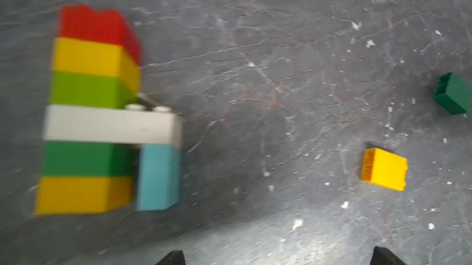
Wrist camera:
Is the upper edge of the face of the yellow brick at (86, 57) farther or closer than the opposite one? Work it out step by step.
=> Normal (right, down, forward): x=0.06, y=-0.19, z=-0.98
Result: Farther
